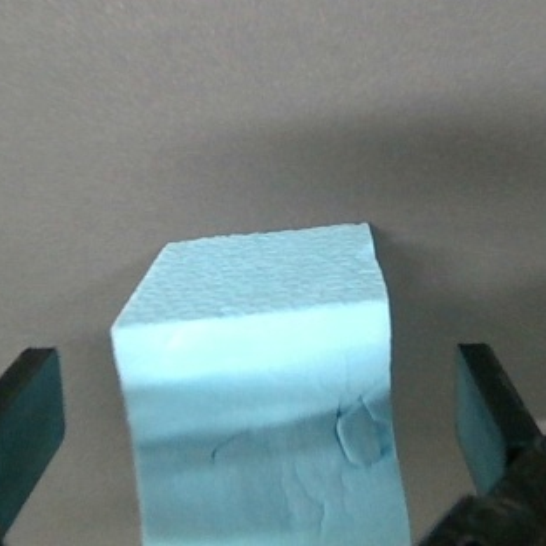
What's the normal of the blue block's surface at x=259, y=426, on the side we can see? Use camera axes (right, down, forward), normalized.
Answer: x=-0.09, y=0.27, z=-0.96
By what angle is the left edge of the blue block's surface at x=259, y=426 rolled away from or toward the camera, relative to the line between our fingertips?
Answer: 3 deg away
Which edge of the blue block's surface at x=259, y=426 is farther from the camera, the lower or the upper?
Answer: lower
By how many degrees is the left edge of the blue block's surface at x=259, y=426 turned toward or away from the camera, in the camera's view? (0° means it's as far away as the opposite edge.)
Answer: 7 deg away
